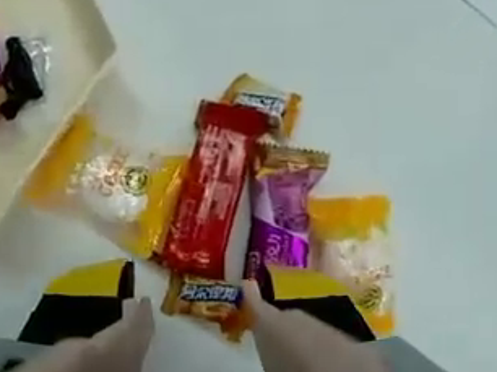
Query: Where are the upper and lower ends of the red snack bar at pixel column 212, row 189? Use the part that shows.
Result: column 235, row 103 and column 187, row 274
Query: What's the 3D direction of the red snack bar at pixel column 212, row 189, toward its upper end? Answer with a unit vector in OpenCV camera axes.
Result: [0.23, -0.94, 0.26]
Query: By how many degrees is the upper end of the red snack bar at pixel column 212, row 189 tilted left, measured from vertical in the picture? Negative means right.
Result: -16
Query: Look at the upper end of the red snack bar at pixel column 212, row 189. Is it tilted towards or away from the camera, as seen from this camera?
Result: away
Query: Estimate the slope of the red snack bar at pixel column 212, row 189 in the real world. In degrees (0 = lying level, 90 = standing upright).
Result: 1°
